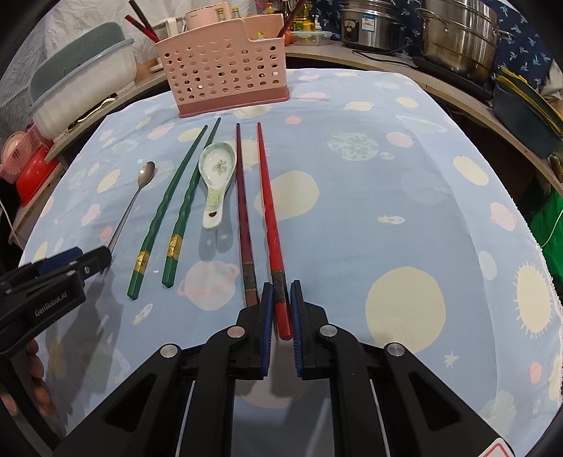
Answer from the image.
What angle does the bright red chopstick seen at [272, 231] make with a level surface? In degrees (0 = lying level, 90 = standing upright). 1 degree.
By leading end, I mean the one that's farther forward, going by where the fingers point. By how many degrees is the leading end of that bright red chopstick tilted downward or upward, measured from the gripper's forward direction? 40 degrees upward.
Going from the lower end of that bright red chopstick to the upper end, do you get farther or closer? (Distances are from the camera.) Farther.
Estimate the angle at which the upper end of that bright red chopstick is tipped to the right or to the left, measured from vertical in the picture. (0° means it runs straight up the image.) 8 degrees to the left.
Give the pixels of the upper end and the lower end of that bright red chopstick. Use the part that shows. [258, 122] and [287, 340]
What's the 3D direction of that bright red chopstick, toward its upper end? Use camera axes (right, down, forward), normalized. x=-0.13, y=-0.79, z=0.61
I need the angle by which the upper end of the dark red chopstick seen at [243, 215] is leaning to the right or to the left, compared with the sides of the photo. 5 degrees to the left.
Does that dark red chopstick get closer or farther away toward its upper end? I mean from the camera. Farther away.
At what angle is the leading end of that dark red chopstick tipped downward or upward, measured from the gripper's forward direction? 40 degrees upward.
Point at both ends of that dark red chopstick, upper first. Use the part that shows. [238, 123] and [252, 306]
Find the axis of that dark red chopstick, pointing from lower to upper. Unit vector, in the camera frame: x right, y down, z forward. x=-0.17, y=-0.79, z=0.59
